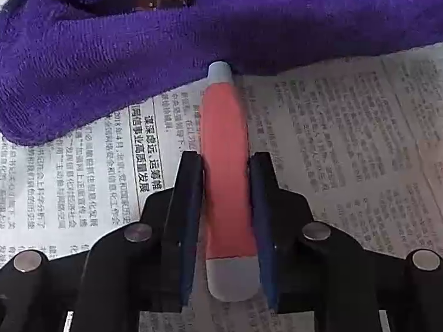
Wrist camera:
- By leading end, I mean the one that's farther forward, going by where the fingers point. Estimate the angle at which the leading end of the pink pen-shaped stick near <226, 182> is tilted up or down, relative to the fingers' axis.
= 36 degrees up
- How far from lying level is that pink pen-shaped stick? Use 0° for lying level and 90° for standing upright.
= 9 degrees
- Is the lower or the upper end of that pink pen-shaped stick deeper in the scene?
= Upper
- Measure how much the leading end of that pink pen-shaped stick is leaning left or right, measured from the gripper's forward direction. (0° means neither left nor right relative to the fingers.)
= 3 degrees left
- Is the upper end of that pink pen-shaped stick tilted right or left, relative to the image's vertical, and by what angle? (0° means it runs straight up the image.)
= 3 degrees left
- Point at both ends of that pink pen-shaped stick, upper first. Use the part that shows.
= <220, 61> and <233, 301>
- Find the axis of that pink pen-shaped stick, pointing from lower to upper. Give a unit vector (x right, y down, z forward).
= (-0.04, -0.91, 0.40)
